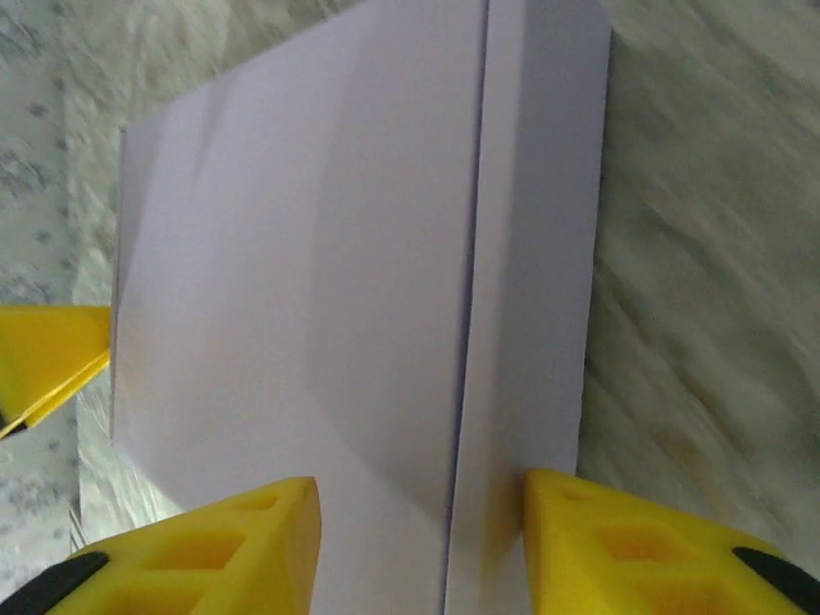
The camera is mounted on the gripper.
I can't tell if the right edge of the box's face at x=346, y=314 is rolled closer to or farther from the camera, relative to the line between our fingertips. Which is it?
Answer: closer
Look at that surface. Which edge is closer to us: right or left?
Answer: right
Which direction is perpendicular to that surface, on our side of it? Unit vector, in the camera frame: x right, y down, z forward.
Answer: [-0.70, -0.02, -0.71]
